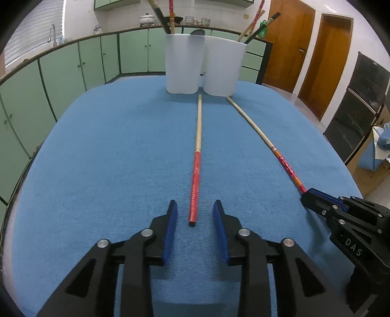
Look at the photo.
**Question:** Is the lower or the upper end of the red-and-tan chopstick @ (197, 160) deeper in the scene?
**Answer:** upper

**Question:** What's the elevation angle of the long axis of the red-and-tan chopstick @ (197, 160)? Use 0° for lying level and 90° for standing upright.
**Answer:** 1 deg

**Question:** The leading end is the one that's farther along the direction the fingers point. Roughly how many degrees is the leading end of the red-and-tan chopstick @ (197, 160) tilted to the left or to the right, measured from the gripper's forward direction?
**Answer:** right by 4 deg

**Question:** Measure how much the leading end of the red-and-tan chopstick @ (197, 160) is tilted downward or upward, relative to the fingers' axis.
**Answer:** up by 36 deg

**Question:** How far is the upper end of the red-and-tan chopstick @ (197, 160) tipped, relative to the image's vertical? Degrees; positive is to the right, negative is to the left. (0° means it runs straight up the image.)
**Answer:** 4

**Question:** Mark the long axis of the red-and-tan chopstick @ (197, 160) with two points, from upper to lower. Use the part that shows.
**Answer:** (201, 94) and (192, 226)

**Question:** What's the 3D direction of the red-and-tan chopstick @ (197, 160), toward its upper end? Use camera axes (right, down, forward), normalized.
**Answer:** (0.06, -0.75, 0.66)

